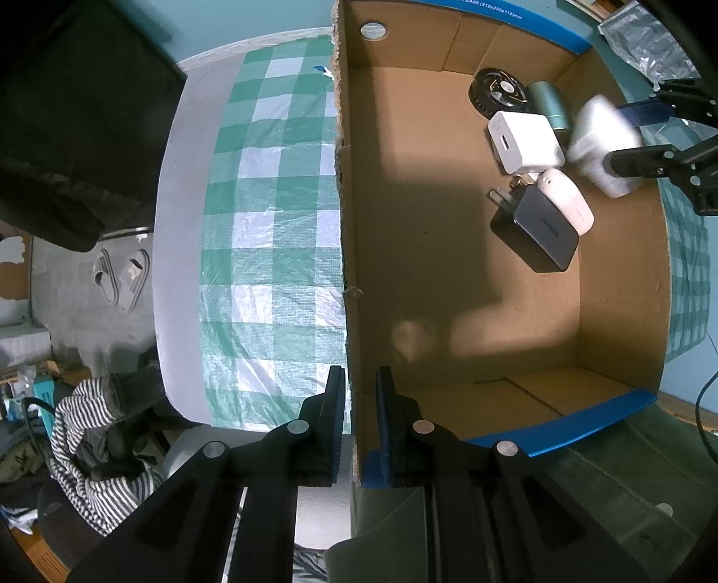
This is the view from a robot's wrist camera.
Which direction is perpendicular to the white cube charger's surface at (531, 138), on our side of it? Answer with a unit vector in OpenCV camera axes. (0.00, 0.03, -1.00)
